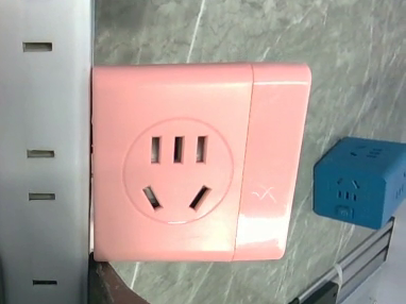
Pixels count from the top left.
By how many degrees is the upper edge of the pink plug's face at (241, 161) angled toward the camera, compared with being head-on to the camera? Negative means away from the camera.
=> 12
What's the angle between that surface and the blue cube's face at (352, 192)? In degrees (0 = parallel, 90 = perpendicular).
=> 53 deg
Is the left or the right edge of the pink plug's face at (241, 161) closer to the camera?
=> The left edge
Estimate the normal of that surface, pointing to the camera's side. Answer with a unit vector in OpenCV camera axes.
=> (0.26, 0.18, -0.95)
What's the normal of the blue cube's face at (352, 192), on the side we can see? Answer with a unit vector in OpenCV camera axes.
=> (-0.60, 0.34, -0.72)
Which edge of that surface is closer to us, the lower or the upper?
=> The upper edge
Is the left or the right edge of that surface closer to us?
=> The right edge
